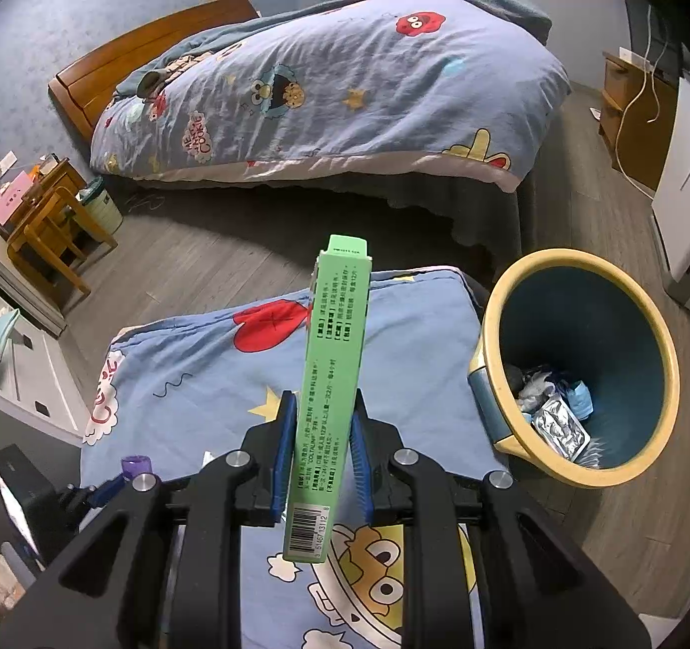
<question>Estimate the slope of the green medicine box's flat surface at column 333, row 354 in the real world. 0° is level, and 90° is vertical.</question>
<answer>34°</answer>
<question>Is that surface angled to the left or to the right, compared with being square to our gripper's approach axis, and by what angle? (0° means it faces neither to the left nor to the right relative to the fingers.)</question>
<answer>To the right by 1°</answer>
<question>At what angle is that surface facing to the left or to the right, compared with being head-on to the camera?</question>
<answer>To the right by 3°</answer>
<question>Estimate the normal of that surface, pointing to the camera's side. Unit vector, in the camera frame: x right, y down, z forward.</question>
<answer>x=0.10, y=-0.02, z=-1.00</answer>
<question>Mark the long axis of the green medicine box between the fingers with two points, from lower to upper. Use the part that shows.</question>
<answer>column 301, row 562 and column 348, row 236</answer>
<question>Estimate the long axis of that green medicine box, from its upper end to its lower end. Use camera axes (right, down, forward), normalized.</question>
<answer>x=-0.13, y=0.99, z=-0.01</answer>
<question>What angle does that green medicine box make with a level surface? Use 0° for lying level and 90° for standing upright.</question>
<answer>28°</answer>
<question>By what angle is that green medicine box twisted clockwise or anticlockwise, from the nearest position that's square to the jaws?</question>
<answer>Clockwise by 8°</answer>
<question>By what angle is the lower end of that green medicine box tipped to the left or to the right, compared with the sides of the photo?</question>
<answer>To the left by 8°</answer>
